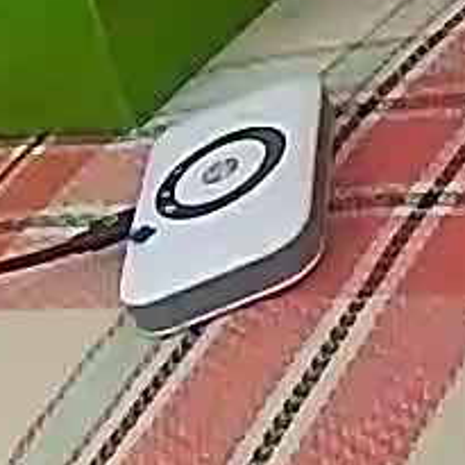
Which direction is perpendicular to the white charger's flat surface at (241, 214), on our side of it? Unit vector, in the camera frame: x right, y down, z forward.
(-0.40, -0.78, -0.48)
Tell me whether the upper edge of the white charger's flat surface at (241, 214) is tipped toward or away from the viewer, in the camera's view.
away
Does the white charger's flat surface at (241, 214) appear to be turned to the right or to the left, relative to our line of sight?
left
